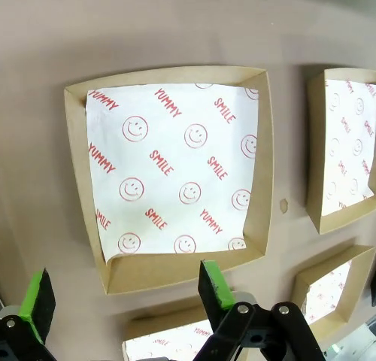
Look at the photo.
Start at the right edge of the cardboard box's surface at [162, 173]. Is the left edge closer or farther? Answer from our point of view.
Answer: closer
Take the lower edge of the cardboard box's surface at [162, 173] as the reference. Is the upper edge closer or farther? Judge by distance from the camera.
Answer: closer
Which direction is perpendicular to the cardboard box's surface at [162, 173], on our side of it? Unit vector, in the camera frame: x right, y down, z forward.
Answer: [0.30, 0.30, -0.91]
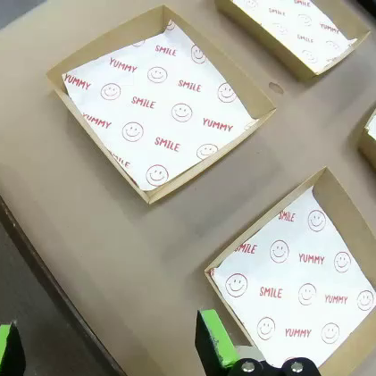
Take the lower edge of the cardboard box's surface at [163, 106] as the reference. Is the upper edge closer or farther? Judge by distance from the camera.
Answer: farther
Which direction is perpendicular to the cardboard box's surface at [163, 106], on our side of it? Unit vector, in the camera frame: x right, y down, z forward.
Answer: [0.12, -0.25, -0.96]
